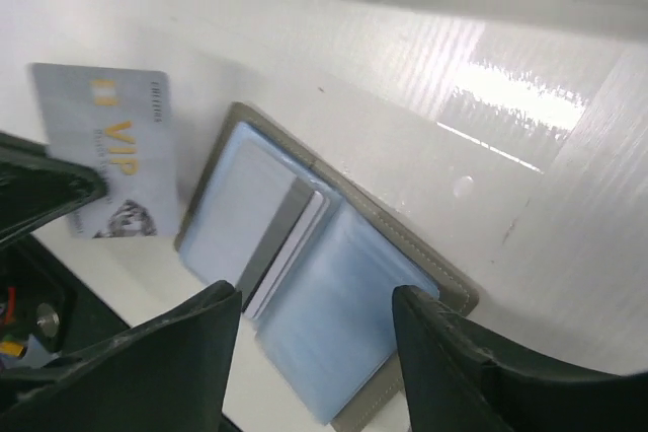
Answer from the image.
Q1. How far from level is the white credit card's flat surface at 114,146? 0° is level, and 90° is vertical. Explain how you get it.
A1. Normal (right, down, forward): x=0.28, y=0.48, z=-0.83
Up: x=-0.47, y=0.10, z=-0.88
Result: 50 degrees.

